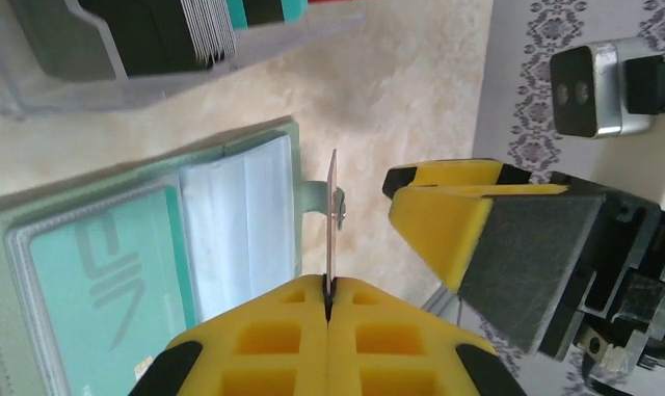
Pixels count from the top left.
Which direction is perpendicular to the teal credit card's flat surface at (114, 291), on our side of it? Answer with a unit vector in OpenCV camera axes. x=0.81, y=0.23, z=-0.53
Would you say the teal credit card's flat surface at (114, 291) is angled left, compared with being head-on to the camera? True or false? false
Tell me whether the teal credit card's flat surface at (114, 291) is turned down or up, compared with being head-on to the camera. down
